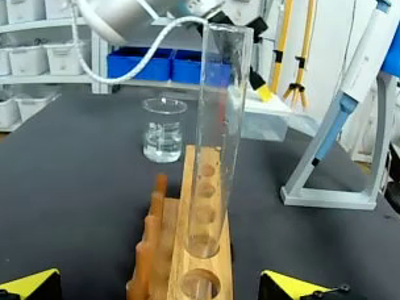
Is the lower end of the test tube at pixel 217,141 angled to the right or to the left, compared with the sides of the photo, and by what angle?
7° to the left

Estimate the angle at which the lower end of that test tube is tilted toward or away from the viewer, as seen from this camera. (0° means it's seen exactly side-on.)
25° away from the viewer

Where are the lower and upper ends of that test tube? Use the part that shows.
200,257 and 228,25

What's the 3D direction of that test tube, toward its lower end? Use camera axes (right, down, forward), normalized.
[-0.09, 0.91, 0.39]

